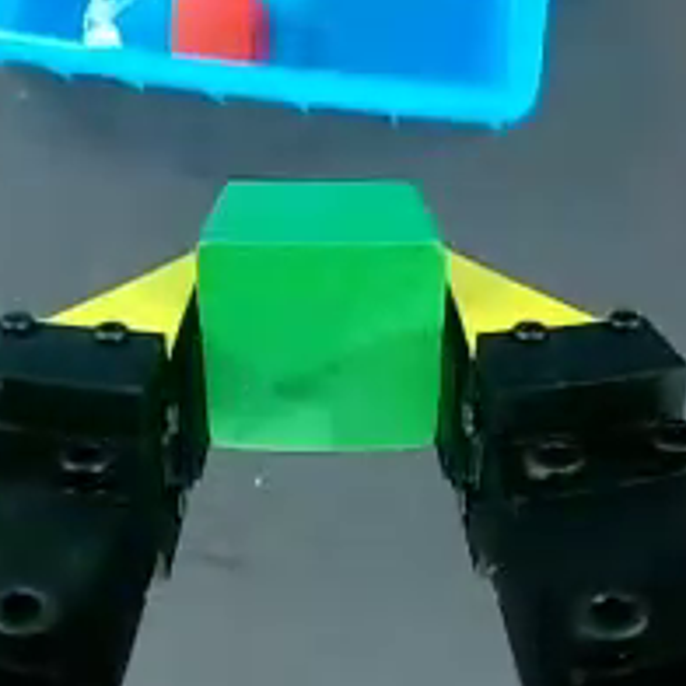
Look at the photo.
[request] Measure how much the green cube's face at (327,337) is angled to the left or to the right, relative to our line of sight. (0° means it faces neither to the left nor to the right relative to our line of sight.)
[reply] To the left by 1 degree
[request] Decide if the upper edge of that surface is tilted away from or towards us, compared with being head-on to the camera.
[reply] Towards us
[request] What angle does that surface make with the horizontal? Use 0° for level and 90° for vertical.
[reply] 14 degrees
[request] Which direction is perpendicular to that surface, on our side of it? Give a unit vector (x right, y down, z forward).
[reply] (0.01, 0.35, -0.94)
